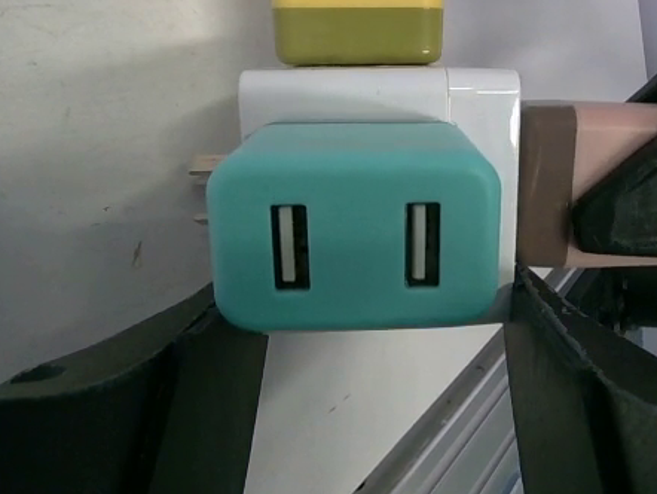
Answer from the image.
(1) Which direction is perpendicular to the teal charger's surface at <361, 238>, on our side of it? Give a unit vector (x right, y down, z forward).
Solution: [-0.07, 0.24, -0.97]
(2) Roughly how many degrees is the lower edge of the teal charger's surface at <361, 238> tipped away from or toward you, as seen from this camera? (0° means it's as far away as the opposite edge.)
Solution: Away by 13 degrees
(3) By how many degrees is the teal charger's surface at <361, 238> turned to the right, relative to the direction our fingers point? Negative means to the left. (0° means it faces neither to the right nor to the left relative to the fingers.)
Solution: 7
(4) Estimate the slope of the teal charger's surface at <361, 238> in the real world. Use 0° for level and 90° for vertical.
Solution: 52 degrees
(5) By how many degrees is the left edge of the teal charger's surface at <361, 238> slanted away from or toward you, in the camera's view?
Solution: Away by 1 degree
